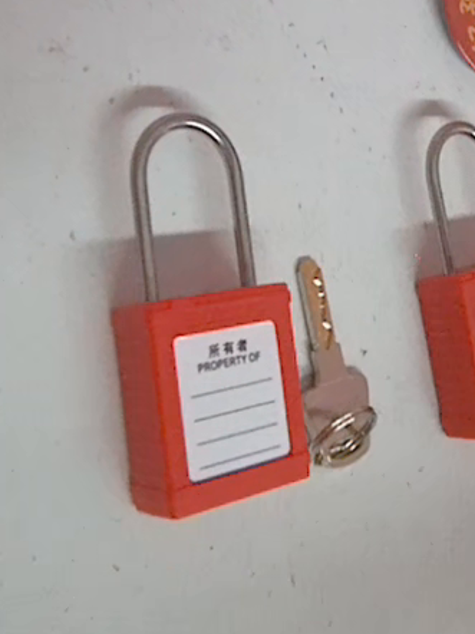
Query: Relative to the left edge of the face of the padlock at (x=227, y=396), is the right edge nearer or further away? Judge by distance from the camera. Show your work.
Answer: Normal (right, down, forward): (0.52, -0.04, -0.85)
Result: Further away.
